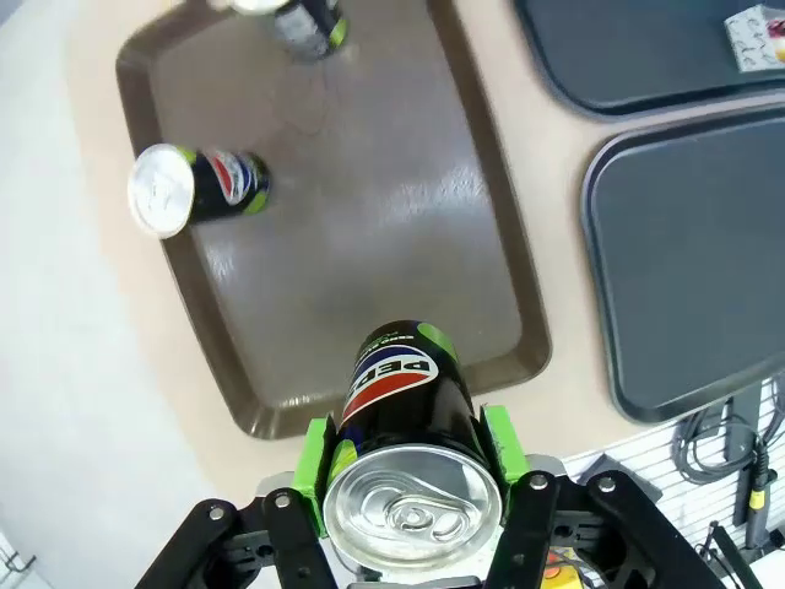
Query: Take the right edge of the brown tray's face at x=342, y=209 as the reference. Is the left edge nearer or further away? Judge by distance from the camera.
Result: further away
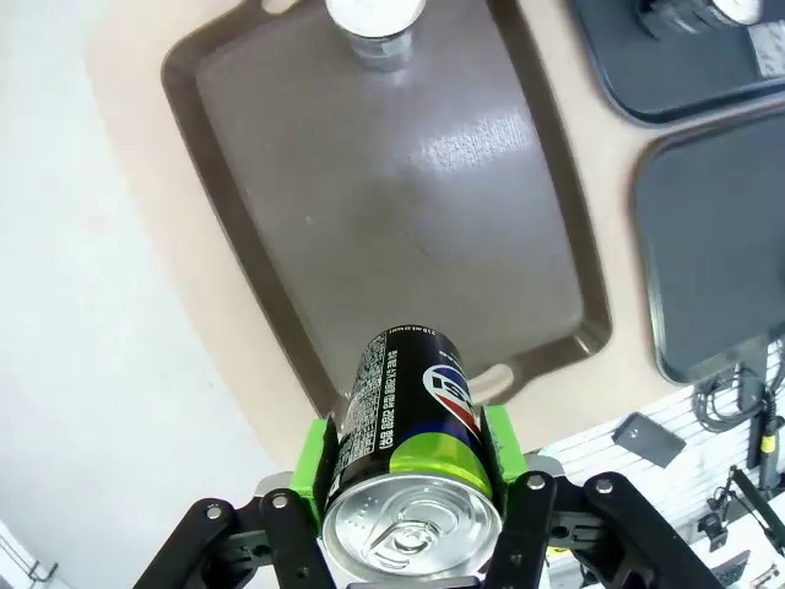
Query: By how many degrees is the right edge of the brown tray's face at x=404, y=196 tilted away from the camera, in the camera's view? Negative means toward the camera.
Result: -1
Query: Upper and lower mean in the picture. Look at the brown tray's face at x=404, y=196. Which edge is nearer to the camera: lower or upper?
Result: the upper edge
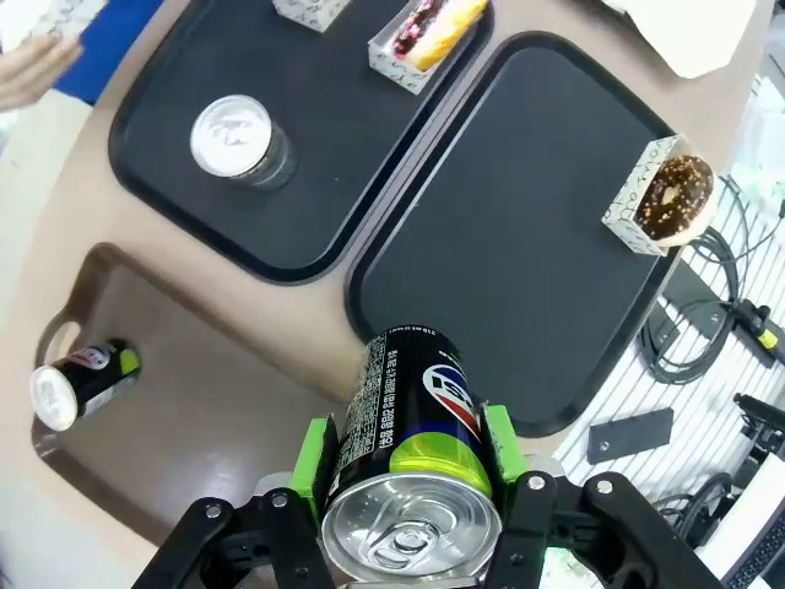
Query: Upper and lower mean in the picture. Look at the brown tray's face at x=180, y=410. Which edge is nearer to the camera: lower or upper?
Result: the upper edge
